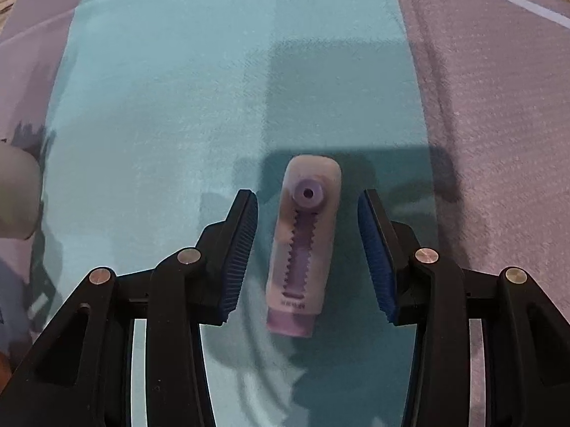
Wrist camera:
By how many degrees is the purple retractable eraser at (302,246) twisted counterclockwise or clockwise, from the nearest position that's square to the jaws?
7 degrees clockwise.

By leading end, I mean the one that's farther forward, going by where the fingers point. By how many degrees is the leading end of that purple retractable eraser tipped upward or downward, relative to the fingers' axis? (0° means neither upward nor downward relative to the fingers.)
59 degrees upward.

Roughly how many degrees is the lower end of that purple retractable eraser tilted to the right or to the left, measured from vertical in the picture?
7 degrees to the left.

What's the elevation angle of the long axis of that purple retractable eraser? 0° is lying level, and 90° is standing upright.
3 degrees.

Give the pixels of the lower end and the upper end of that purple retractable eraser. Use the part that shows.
(291,336) and (312,154)

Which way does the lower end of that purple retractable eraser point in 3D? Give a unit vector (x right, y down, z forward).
[-0.12, 0.99, 0.03]

